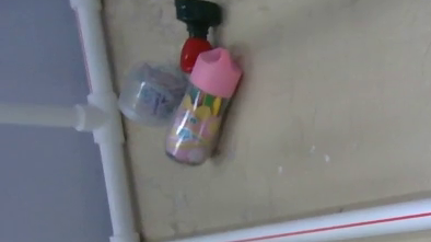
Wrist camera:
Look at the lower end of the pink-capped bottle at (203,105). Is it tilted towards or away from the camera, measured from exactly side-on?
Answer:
Away
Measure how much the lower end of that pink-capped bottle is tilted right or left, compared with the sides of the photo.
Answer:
20° left
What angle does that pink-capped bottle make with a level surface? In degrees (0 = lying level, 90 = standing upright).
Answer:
2°
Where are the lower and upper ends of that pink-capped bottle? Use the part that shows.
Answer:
(183,163) and (224,48)
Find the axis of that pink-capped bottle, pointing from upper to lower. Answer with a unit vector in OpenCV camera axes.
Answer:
x=-0.31, y=0.85, z=0.43
